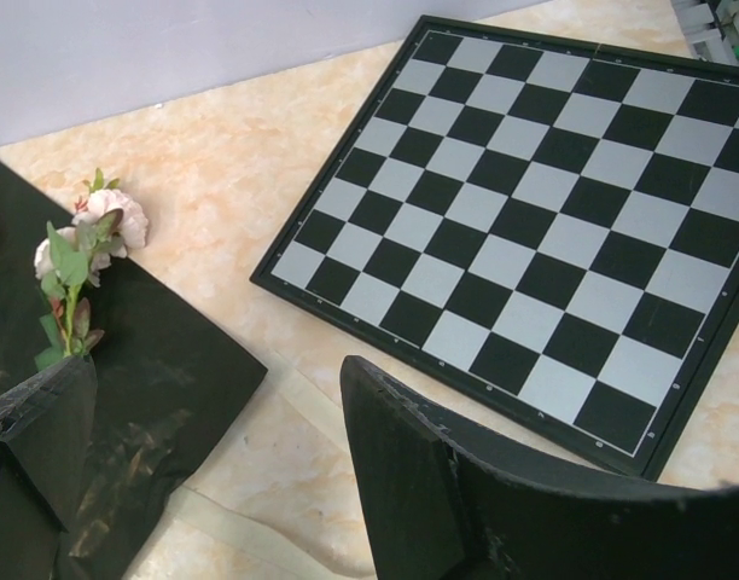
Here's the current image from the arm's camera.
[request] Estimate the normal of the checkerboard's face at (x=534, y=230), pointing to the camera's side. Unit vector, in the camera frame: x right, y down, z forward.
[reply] (-0.13, -0.37, -0.92)
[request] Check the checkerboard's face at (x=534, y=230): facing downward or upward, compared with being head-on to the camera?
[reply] Upward.
